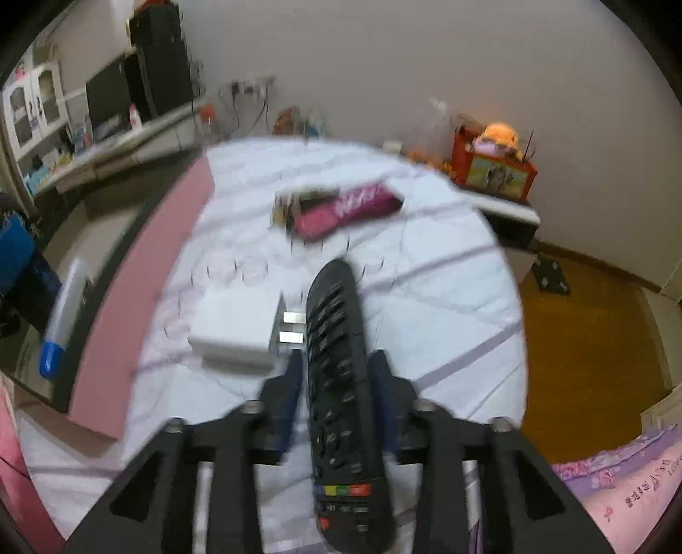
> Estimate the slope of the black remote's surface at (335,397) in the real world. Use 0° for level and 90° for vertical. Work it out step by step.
Normal (right, down, forward): x=-0.71, y=-0.46, z=-0.54
Up: x=-0.02, y=-0.66, z=-0.76
Result: 44°
